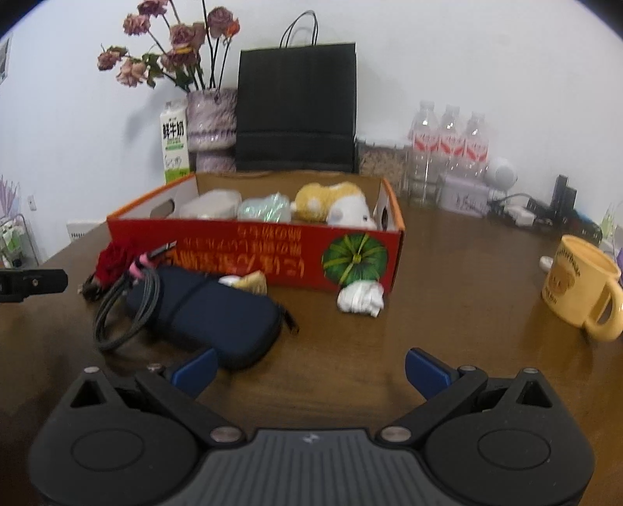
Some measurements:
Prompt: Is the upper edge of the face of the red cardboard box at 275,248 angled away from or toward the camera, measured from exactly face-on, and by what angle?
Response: 29 degrees toward

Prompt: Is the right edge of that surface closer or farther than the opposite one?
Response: closer

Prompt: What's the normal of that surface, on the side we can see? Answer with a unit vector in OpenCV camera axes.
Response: [-0.15, 0.49, -0.86]

